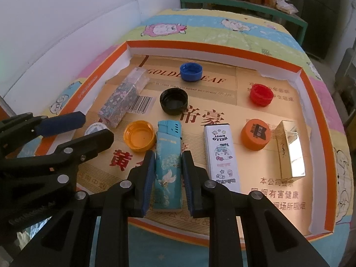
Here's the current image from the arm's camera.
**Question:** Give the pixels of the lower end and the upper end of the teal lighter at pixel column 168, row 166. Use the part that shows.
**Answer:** column 167, row 211 and column 168, row 120

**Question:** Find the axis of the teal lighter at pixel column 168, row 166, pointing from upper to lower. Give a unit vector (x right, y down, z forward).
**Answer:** [0.02, 0.89, -0.46]

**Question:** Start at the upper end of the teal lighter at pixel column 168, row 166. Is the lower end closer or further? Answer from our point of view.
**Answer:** closer

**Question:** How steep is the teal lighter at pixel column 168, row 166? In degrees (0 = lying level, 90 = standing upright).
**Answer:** 4°

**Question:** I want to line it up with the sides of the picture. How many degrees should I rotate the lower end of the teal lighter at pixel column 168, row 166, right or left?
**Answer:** turn it right by 1°

